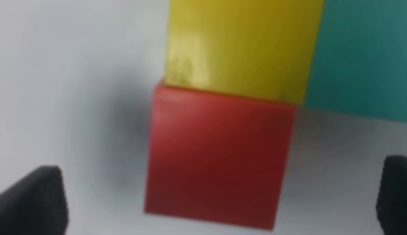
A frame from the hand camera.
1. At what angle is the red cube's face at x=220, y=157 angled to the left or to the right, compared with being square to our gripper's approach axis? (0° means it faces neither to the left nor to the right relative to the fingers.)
6 degrees left
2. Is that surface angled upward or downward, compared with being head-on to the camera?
down
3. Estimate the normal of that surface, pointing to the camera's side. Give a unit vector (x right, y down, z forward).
[-0.08, 0.27, -0.96]
